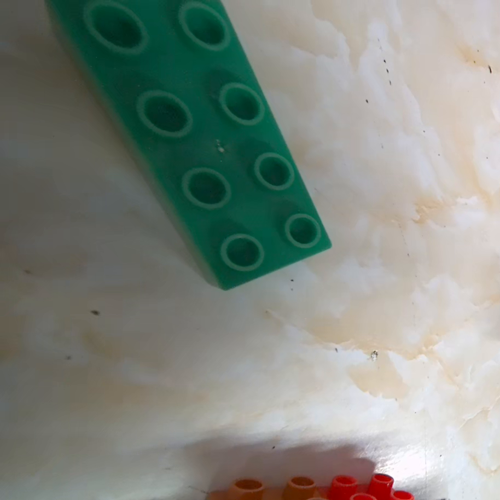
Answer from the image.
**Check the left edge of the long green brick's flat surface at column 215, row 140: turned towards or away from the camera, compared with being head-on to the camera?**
towards the camera

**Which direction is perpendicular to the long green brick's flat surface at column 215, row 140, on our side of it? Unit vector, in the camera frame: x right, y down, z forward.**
x=0.18, y=0.01, z=-0.98

